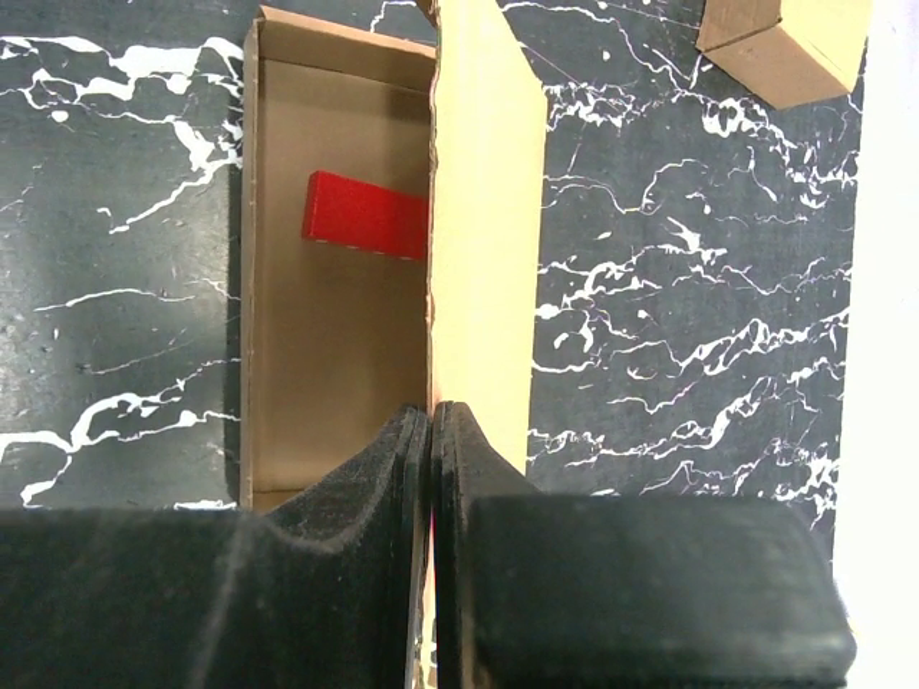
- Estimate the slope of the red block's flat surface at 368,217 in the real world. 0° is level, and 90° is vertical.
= 5 deg
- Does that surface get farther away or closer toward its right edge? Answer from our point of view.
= farther away
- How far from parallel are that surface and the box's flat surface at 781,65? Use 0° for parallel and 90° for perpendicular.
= 85 deg
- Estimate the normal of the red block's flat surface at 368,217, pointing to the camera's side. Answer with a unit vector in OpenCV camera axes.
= [0.46, 0.18, -0.87]
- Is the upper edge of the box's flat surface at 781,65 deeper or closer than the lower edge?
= closer
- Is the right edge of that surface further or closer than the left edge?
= closer
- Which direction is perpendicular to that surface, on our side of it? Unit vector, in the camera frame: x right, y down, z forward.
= [-0.22, 0.98, 0.00]
